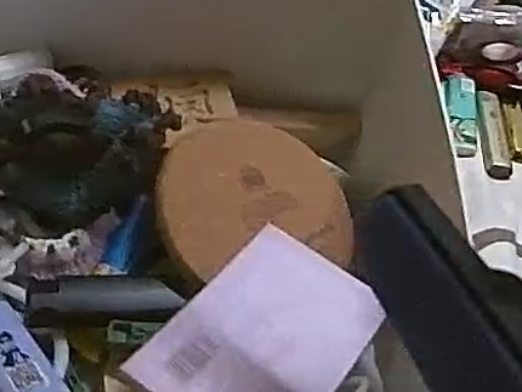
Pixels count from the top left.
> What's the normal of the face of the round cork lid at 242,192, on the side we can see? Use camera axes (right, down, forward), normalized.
[0.45, -0.49, -0.75]
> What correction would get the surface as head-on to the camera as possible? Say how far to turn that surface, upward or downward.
Turn it down by 33 deg.
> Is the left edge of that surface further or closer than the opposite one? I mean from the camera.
Closer.
